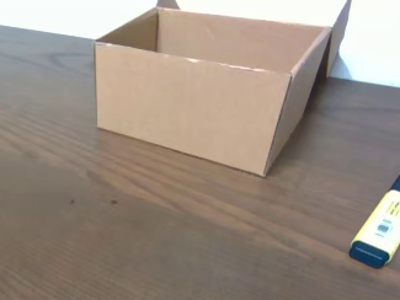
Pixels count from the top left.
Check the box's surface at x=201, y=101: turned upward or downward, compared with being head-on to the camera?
down
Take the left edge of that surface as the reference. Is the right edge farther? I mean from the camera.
nope
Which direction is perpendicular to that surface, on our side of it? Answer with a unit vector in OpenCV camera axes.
x=-0.38, y=0.49, z=-0.79
